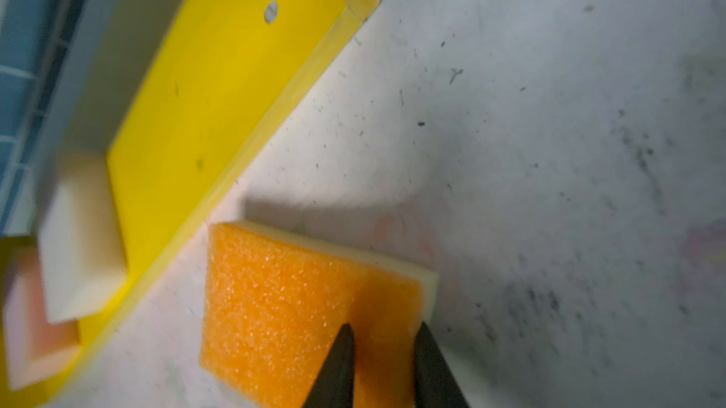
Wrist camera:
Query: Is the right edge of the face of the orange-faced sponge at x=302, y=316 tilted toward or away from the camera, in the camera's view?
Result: toward
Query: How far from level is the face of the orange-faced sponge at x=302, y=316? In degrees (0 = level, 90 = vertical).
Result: 1 deg
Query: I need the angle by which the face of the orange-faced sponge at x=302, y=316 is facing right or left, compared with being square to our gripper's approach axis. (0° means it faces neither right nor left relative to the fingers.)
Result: left by 30 deg
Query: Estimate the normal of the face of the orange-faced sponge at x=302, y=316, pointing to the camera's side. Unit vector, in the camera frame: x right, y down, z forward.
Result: (-0.50, 0.03, -0.87)
